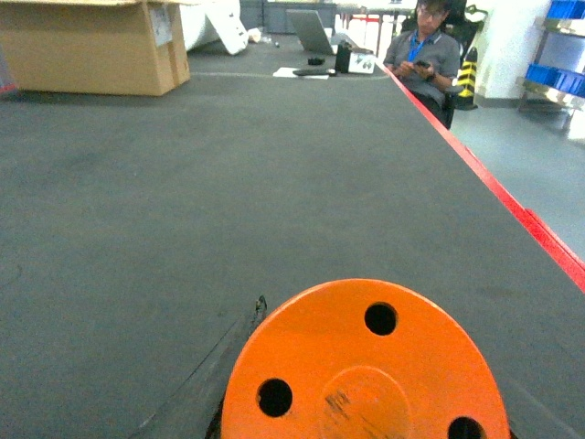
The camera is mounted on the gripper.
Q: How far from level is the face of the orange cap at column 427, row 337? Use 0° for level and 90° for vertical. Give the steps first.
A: Normal (right, down, forward): (-0.05, -0.14, -0.99)
Up: (0.02, -0.85, -0.53)
Result: 51 degrees
